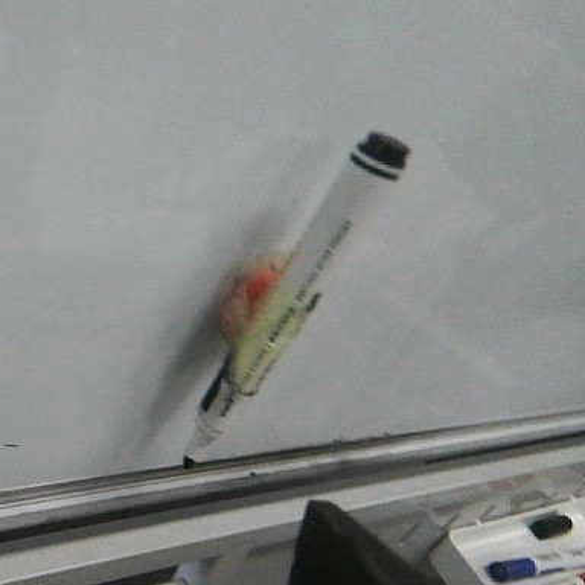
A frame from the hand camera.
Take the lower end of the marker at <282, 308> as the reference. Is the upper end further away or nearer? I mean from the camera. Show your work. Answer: Ends: upper <390, 137>; lower <184, 466>
Axis, lower to upper (right, down, forward): (0.49, -0.81, -0.32)
Result: Nearer
